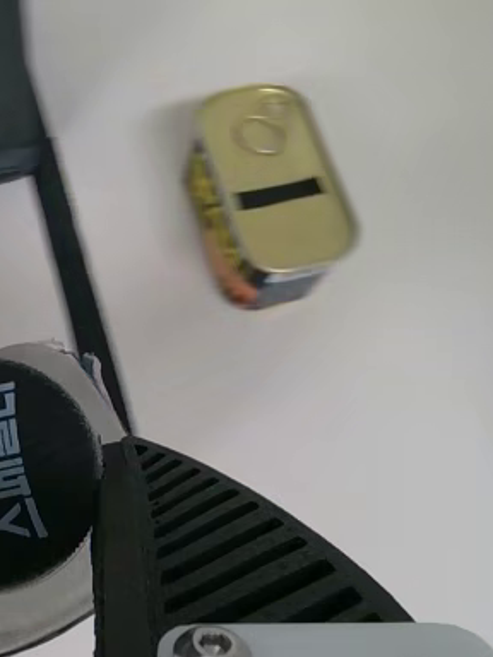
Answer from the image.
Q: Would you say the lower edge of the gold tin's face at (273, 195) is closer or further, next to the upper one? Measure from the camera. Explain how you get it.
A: Normal (right, down, forward): [0.22, -0.39, -0.89]
Result: Closer.
